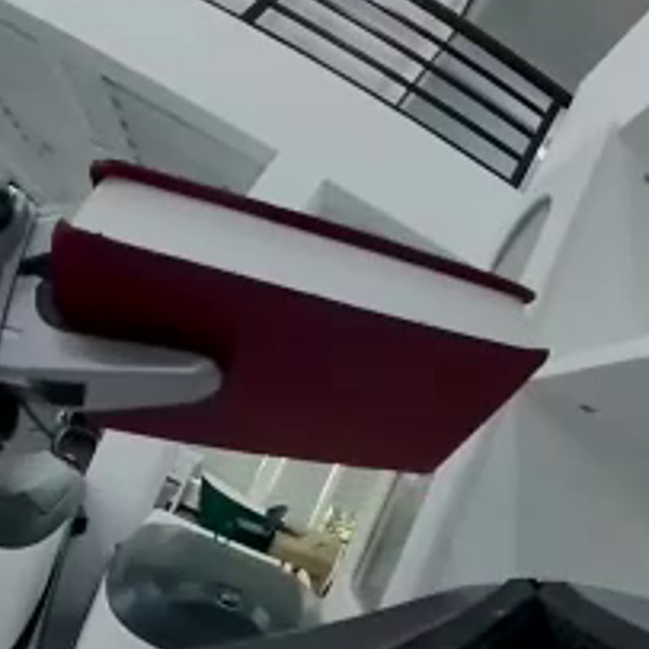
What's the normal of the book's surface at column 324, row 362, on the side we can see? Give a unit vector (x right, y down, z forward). (-0.09, 0.73, -0.67)
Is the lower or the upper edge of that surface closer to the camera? upper
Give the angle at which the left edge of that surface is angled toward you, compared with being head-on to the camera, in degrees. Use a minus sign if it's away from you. -8
